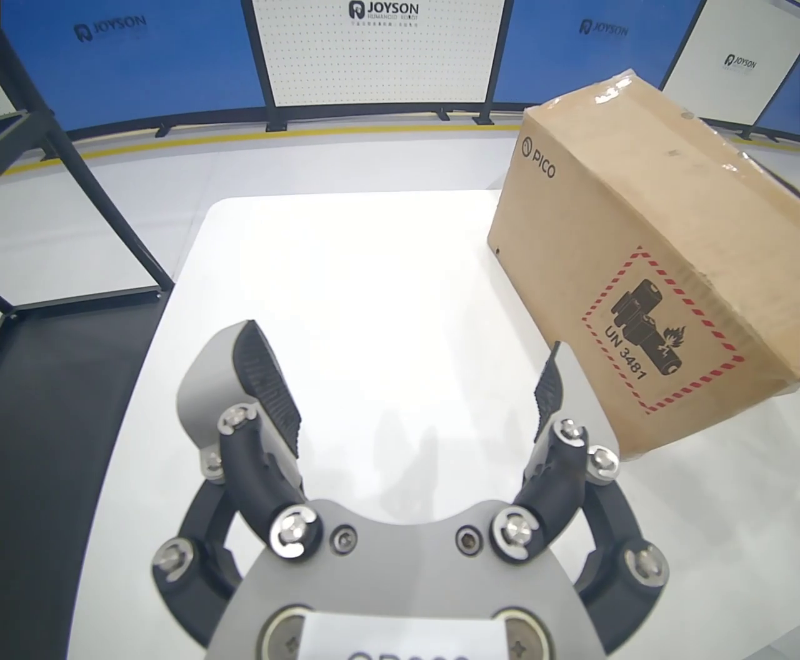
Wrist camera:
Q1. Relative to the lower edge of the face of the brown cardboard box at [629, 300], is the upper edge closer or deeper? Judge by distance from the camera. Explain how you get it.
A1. Normal (right, down, forward): [-0.97, 0.19, -0.14]
Result: Closer.

